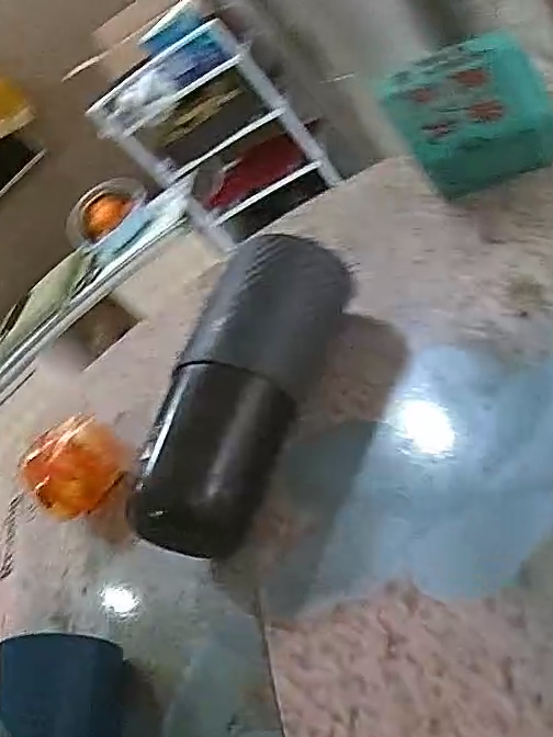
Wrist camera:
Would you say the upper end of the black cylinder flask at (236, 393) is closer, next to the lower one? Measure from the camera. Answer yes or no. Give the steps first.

Ends: upper (304, 237); lower (183, 556)
Axis, lower to upper (right, down, forward): (0.28, -0.85, 0.44)
Result: no

